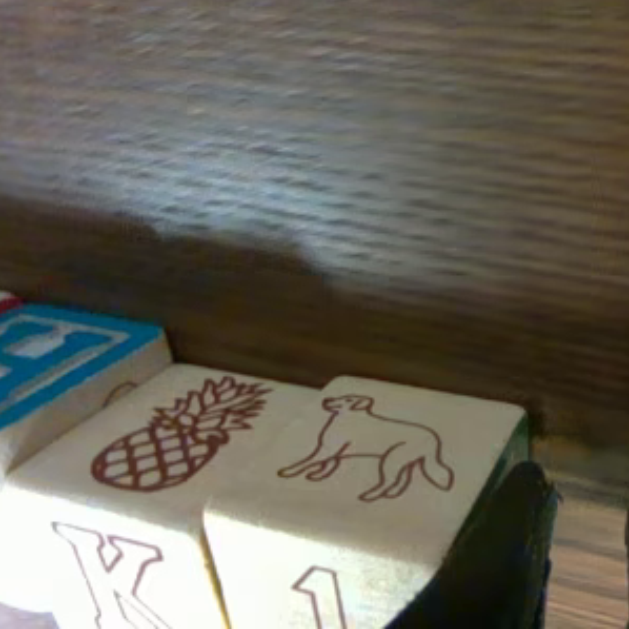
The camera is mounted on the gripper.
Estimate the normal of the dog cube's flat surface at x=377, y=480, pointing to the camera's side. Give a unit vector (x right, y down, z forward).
[-0.16, -0.85, -0.50]

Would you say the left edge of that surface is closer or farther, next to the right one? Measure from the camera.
Farther.

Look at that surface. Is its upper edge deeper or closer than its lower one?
Deeper.

